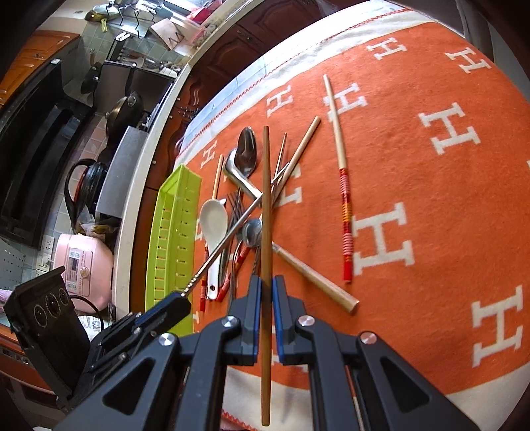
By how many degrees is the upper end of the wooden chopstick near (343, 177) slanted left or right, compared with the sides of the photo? left by 6°
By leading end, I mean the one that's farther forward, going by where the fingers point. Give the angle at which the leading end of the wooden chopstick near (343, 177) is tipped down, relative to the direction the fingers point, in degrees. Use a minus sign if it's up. -60
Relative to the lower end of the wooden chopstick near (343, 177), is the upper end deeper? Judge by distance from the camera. yes
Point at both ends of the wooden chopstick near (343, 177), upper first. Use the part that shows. (325, 74) and (347, 282)
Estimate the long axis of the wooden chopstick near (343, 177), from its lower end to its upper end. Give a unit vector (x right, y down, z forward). (0.08, -0.94, 0.33)
